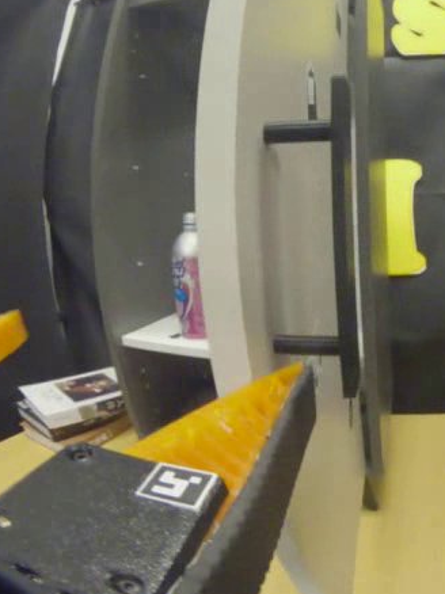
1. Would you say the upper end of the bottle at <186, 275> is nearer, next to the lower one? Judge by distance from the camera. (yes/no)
Yes.
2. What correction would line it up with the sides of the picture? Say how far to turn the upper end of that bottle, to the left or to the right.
Turn it 3° right.
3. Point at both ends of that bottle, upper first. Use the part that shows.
<185, 212> and <191, 338>
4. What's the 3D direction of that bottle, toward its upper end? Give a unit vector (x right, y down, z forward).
[-0.03, -0.96, -0.28]
